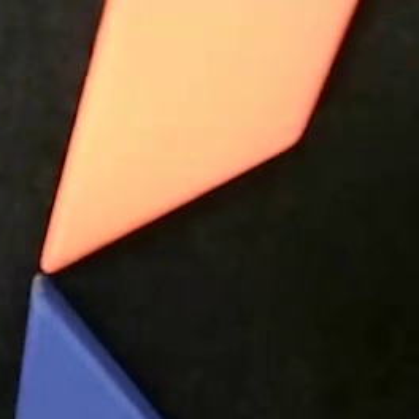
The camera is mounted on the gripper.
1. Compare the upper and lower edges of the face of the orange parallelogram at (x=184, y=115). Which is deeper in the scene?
lower
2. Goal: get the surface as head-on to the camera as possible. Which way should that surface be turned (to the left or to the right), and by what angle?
turn it 7° left
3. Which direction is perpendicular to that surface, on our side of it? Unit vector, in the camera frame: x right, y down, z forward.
(0.15, 0.34, -0.93)
